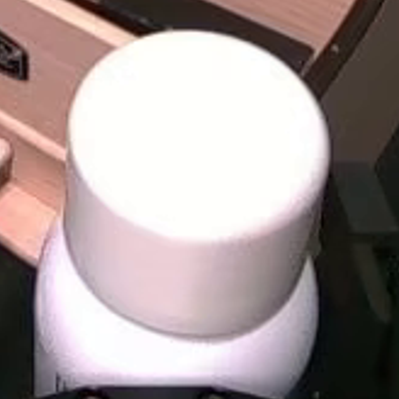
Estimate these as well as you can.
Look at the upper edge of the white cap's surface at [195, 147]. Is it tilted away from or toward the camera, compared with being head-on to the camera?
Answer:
away
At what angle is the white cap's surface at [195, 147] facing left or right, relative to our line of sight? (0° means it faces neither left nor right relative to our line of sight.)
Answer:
4° right
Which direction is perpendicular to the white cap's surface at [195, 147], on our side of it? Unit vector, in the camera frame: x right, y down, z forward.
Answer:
x=0.07, y=-0.48, z=-0.87
